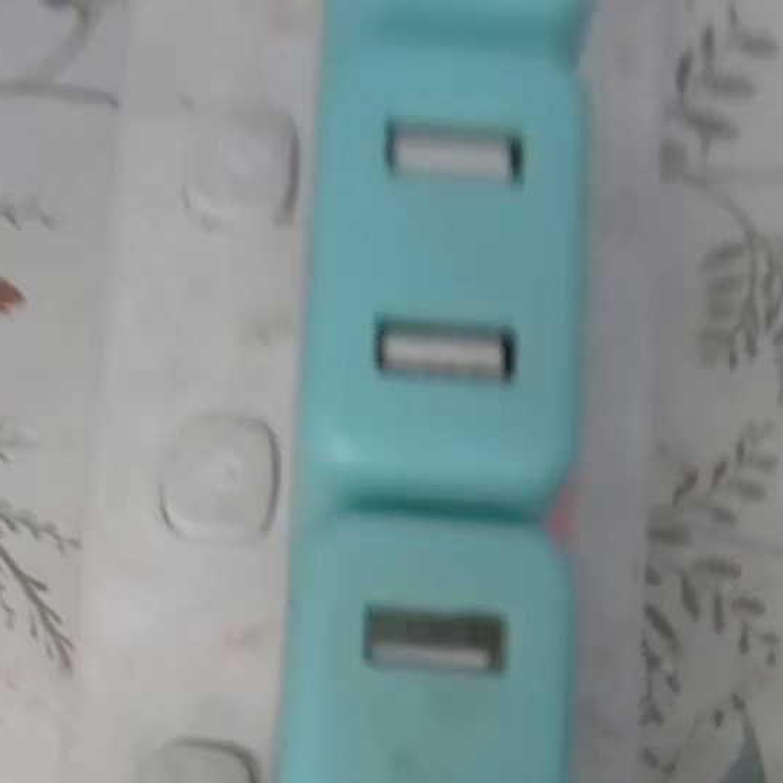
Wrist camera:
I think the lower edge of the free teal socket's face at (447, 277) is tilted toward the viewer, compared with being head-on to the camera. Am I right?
yes
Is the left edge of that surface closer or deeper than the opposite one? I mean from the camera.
closer
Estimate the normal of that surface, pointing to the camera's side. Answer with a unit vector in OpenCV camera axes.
[0.09, -0.48, -0.87]
